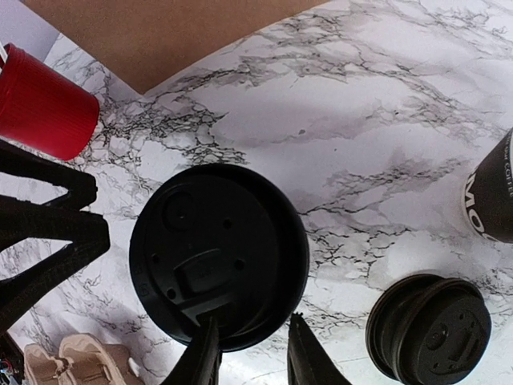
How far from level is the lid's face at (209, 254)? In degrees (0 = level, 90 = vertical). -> 3°.
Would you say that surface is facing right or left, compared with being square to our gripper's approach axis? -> Left.
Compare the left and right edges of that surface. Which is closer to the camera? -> The right edge.
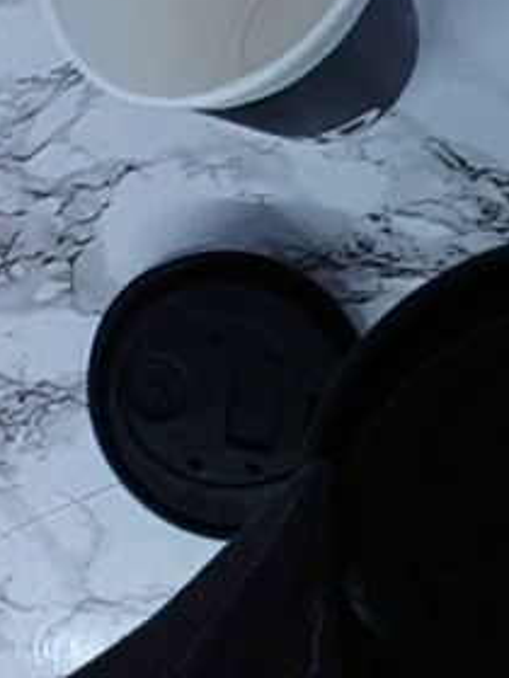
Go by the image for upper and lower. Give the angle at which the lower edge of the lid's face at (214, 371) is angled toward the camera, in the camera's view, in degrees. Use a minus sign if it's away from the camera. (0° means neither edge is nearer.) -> -6
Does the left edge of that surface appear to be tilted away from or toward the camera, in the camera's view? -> Away from the camera.
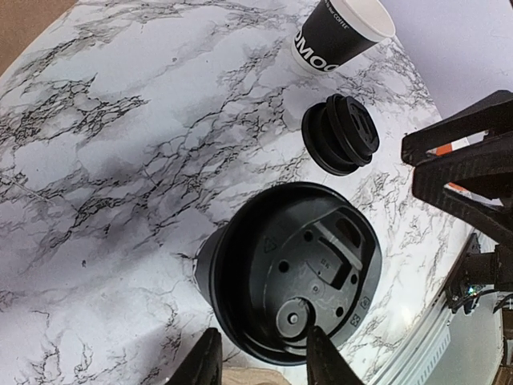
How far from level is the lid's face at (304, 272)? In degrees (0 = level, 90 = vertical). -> 5°.
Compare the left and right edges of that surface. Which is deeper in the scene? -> The right edge.
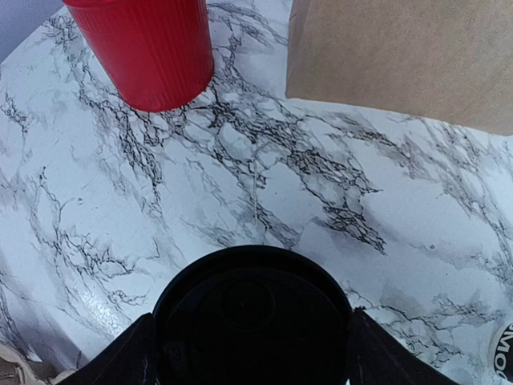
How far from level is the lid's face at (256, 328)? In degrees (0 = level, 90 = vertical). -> 2°.
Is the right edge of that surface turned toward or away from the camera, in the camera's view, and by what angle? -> Away from the camera by 2°.
